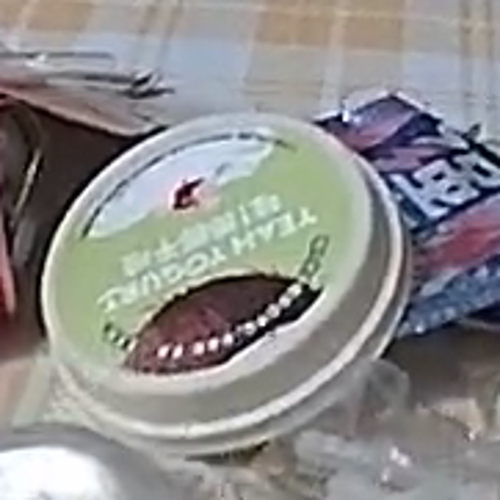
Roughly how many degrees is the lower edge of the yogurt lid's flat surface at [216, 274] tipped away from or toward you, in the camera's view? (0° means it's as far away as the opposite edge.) toward me by 39°
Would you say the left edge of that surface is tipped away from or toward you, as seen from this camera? away from me
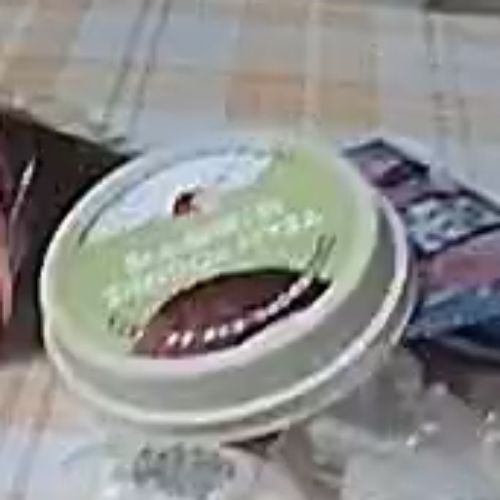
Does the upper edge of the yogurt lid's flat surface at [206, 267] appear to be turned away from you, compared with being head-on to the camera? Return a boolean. true
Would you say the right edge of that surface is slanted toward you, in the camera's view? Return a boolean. true
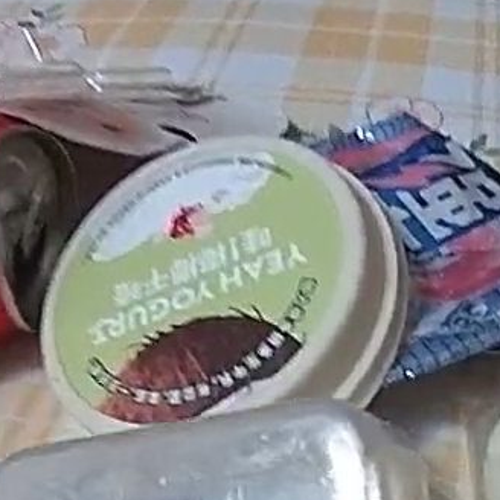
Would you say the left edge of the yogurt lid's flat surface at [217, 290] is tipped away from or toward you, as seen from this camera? away from me
